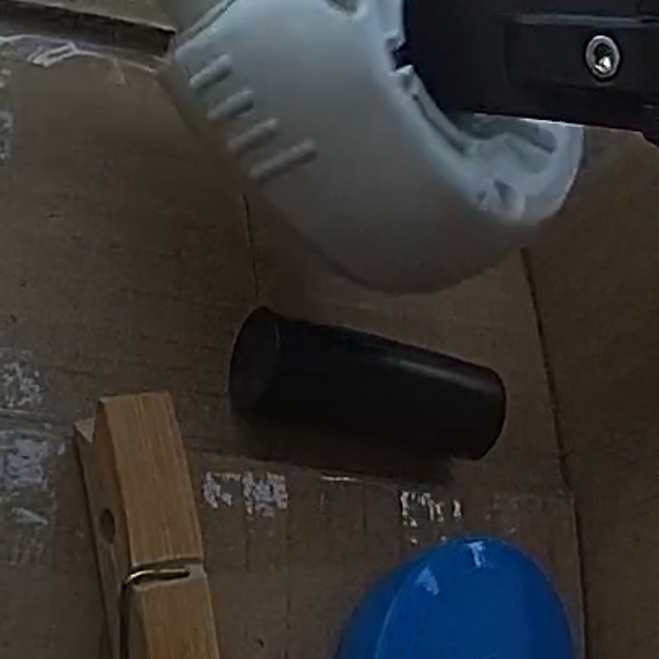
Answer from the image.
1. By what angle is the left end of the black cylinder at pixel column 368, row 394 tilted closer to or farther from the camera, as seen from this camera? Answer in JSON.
{"direction": "closer", "degrees": 38}
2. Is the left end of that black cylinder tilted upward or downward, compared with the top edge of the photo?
up
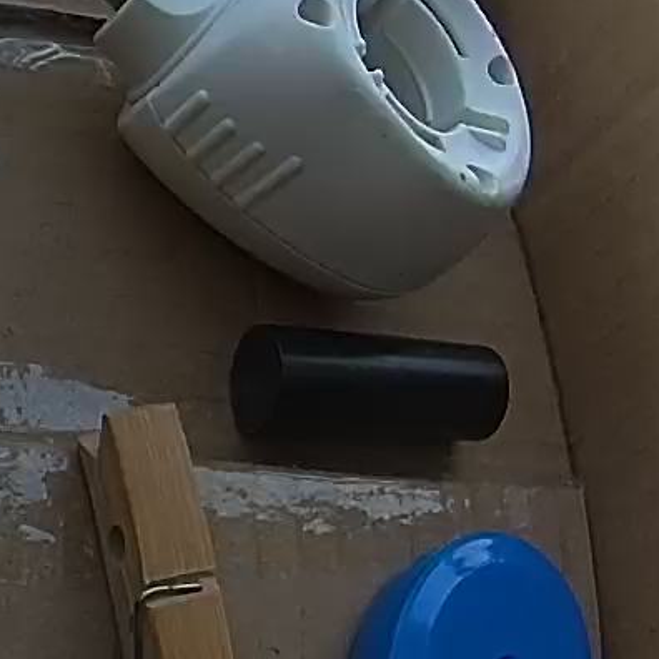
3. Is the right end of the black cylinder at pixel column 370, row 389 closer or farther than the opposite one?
farther
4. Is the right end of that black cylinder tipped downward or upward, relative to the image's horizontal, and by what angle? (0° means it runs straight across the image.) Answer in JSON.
{"direction": "down", "degrees": 4}
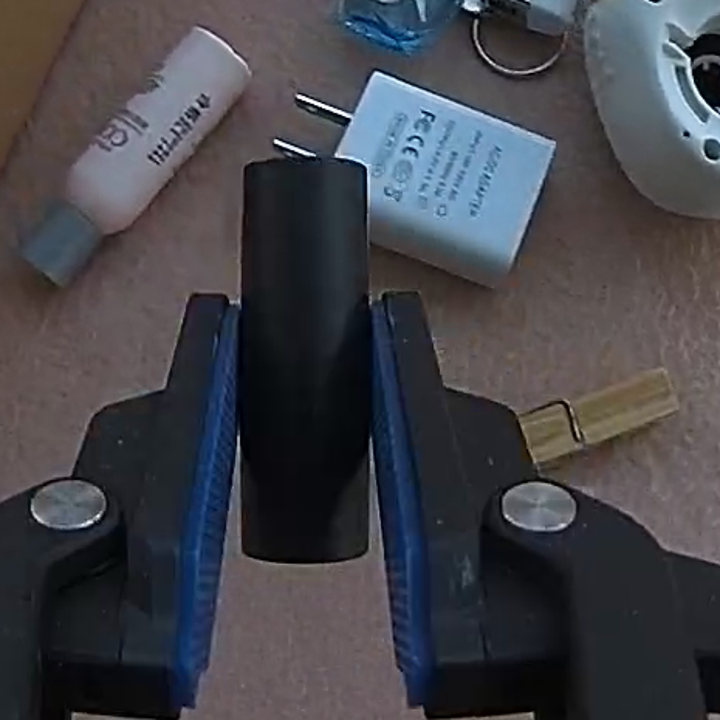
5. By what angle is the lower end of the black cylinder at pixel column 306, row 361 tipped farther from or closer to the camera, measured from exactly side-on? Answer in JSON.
{"direction": "farther", "degrees": 6}
